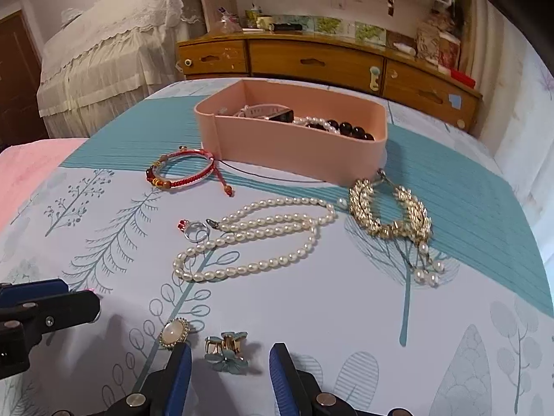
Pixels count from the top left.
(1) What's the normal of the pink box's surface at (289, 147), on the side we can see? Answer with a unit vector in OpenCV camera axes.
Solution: (-0.34, 0.64, -0.69)
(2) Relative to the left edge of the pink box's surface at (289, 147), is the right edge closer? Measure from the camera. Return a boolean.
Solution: true
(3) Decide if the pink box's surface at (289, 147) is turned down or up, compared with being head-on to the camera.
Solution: down
